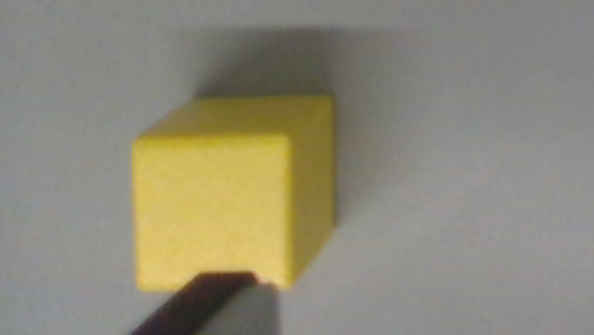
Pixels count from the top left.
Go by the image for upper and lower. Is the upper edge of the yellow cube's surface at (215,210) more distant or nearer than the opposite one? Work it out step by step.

Normal (right, down, forward): x=-0.27, y=0.26, z=-0.93
Result: Nearer

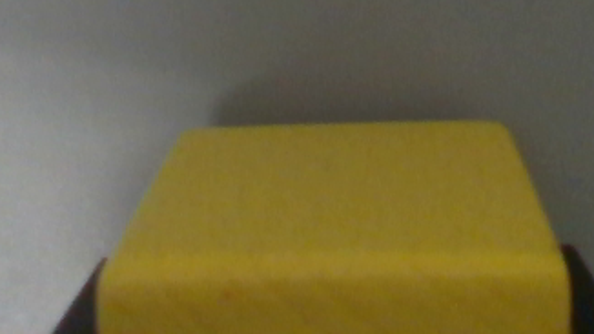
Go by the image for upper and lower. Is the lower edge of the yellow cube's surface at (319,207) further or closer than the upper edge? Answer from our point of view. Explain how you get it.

Normal (right, down, forward): x=-0.02, y=-0.92, z=-0.40
Result: Closer

